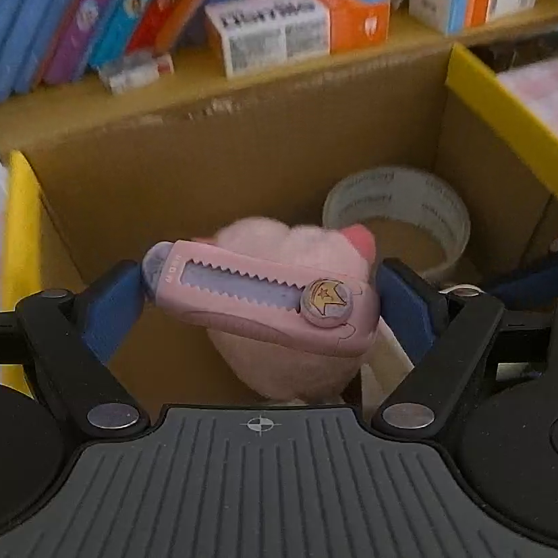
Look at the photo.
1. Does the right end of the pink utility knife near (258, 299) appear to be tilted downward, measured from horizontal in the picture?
Yes.
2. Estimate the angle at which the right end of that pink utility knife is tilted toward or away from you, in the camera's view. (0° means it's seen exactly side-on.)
10 degrees toward me.
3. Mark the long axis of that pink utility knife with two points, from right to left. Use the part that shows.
(376, 326) and (141, 267)
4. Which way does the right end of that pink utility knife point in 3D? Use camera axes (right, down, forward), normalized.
(0.96, 0.23, -0.14)
